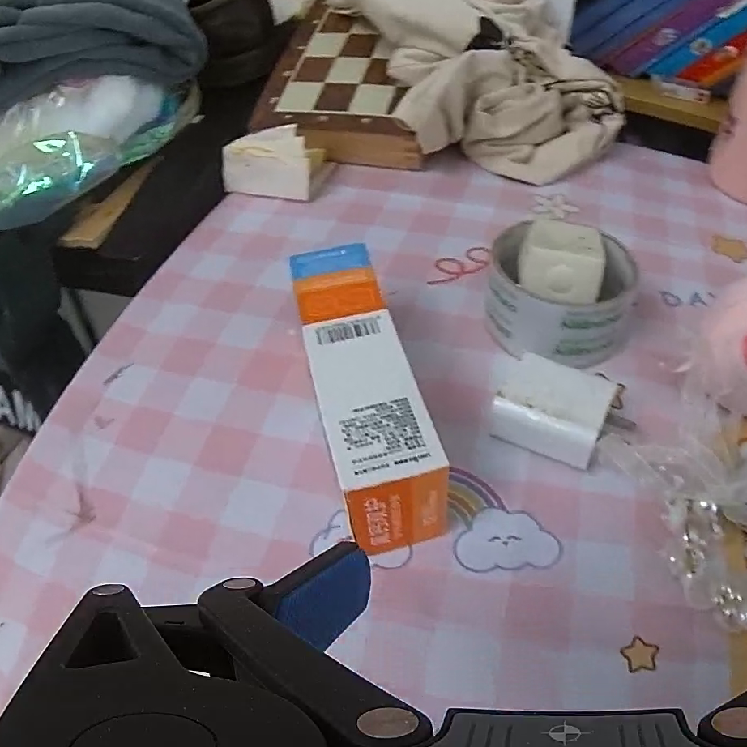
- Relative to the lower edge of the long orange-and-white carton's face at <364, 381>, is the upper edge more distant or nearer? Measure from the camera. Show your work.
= Normal (right, down, forward): [-0.06, -0.69, -0.73]
Result: More distant.
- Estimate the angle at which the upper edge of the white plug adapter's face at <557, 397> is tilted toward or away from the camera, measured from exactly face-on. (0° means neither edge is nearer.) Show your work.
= Normal (right, down, forward): [-0.07, -0.69, -0.72]
Result: 42 deg away from the camera.
